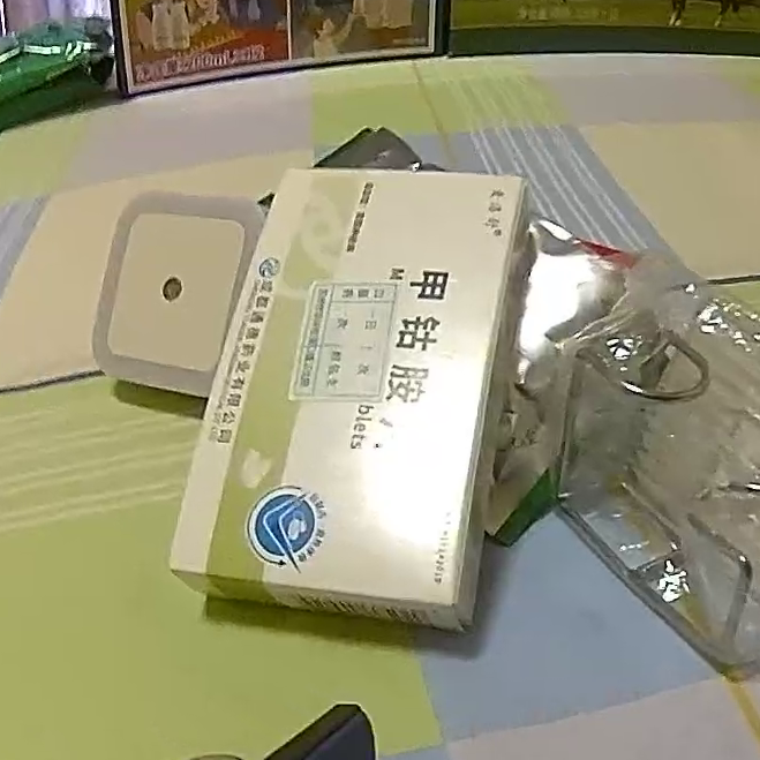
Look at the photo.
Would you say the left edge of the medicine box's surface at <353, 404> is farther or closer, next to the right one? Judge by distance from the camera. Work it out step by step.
Normal (right, down, forward): (-0.19, -0.45, -0.87)
Result: Farther.

